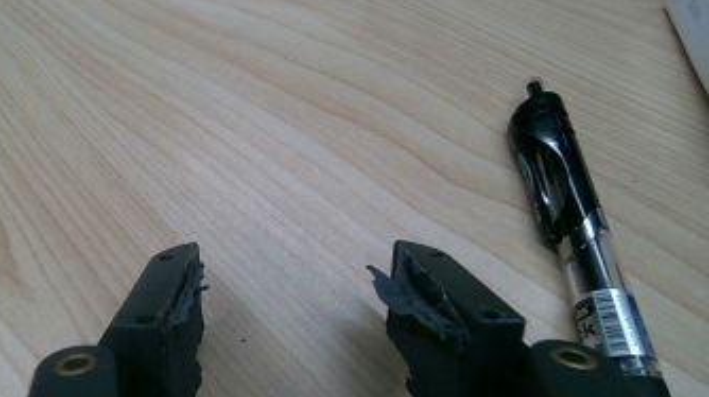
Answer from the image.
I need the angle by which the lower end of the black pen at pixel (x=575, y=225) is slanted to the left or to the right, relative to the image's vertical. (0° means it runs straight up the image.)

20° right.

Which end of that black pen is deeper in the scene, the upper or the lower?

Upper.

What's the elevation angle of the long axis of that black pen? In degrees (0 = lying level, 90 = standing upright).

1°.

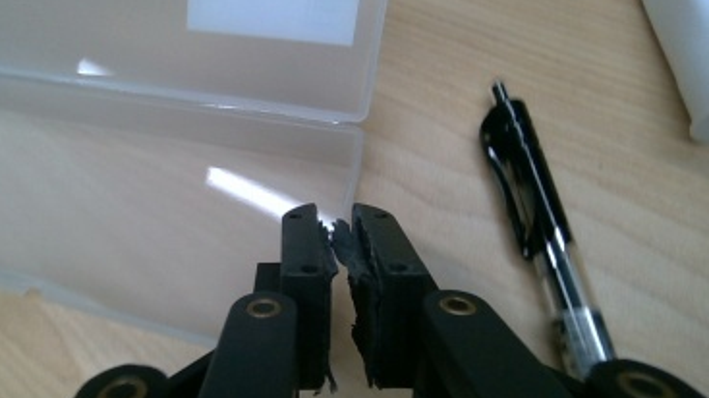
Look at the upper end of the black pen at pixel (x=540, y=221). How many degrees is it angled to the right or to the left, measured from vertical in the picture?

21° left.

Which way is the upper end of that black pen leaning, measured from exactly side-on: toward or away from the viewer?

Away.

